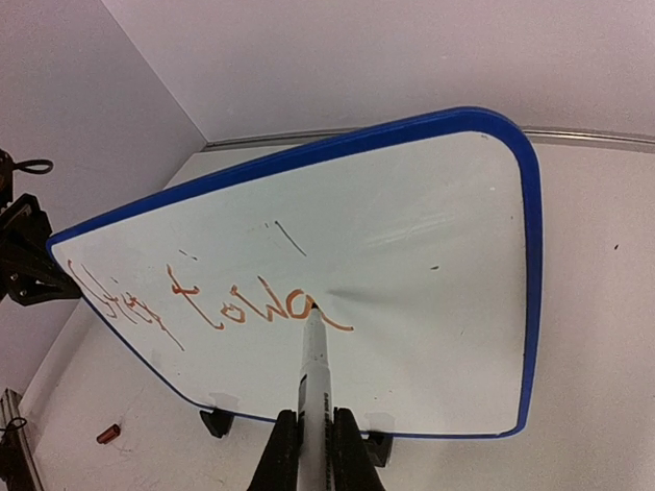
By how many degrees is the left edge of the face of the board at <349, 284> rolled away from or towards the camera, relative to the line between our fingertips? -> away by 17°
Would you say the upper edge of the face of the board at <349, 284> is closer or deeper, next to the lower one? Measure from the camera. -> closer
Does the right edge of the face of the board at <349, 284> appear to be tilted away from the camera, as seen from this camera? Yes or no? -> no
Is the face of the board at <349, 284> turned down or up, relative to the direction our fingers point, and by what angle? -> down by 14°
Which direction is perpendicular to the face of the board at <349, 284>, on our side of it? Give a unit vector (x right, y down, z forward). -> [-0.27, 0.63, -0.73]
